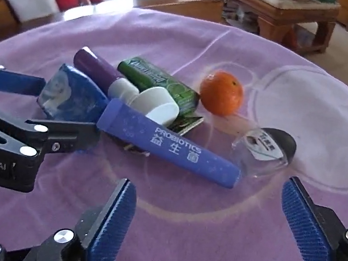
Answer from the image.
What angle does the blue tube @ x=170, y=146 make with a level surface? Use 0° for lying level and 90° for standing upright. 25°
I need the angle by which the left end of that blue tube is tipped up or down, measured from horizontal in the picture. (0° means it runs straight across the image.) 27° up
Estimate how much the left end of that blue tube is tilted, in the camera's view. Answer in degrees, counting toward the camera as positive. 11
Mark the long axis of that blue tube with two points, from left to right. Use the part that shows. x=102, y=110 and x=238, y=179
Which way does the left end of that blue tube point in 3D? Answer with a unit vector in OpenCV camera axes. x=-0.87, y=-0.46, z=-0.17
